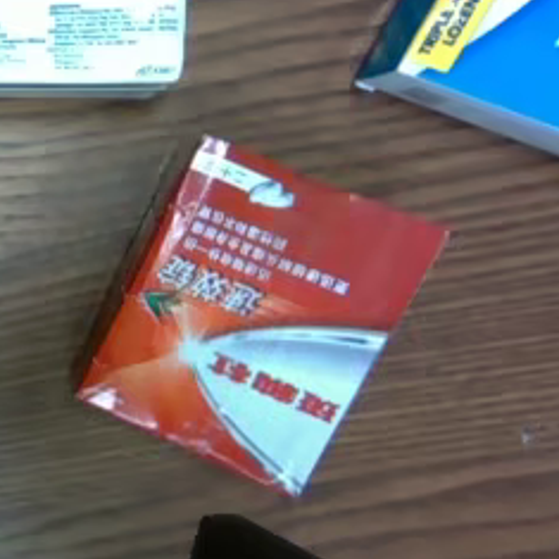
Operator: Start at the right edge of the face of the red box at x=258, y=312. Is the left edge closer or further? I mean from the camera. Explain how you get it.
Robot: Normal (right, down, forward): [0.30, 0.03, -0.95]
Result: Closer.
